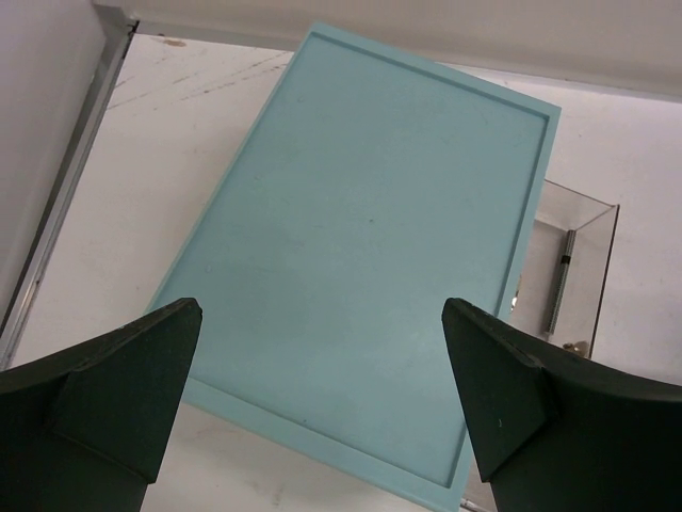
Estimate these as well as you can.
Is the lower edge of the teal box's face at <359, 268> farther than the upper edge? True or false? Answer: False.
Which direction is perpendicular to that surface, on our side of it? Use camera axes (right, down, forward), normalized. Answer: x=0.06, y=-0.34, z=-0.94
